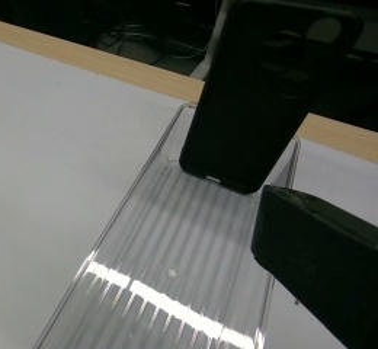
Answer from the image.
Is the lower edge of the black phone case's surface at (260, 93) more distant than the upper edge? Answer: Yes
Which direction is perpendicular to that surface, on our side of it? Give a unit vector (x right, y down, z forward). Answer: x=-0.21, y=0.61, z=-0.76
